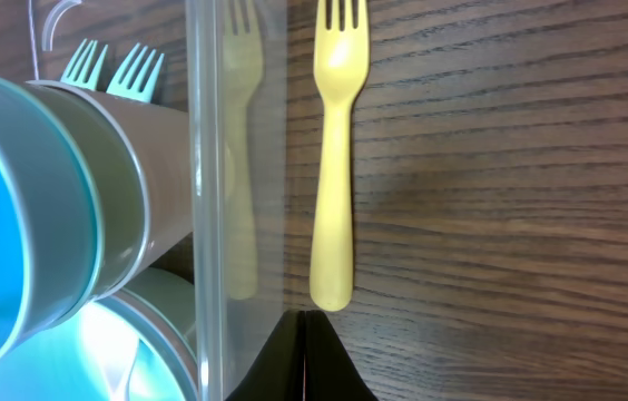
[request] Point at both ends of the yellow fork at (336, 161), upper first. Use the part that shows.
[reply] (342, 0) and (330, 310)
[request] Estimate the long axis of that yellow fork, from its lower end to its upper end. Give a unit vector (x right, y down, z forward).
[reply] x=0.03, y=-0.98, z=-0.20
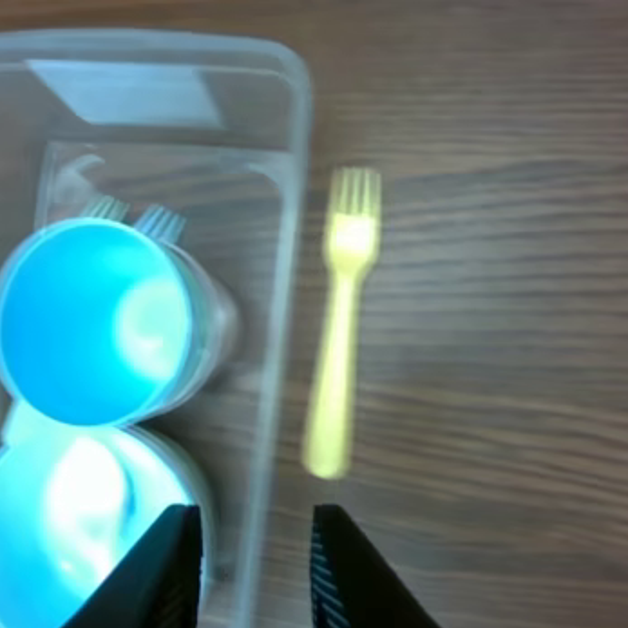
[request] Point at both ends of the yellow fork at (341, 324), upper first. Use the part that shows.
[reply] (359, 168) and (322, 478)
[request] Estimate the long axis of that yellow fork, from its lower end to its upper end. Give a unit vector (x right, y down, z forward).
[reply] x=0.11, y=-0.99, z=0.03
